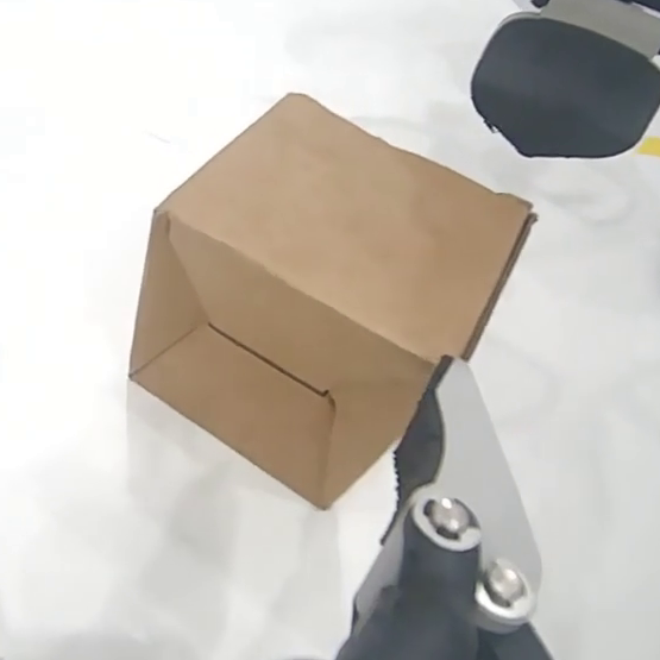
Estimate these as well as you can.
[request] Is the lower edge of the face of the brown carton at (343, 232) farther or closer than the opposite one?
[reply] closer
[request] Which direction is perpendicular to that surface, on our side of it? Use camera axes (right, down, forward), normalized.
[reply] (0.30, -0.59, -0.75)
